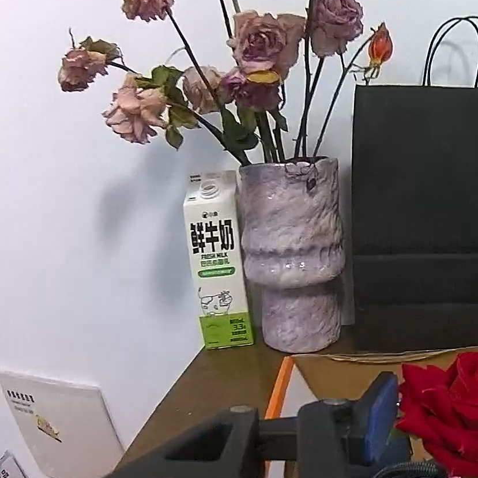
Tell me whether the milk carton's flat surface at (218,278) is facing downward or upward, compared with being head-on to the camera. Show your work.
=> Normal (right, down, forward): [-0.12, 0.19, -0.98]
Result: downward
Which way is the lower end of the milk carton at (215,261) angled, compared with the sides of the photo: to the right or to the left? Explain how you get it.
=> Ends: lower (232,347); upper (205,173)
Result: to the right
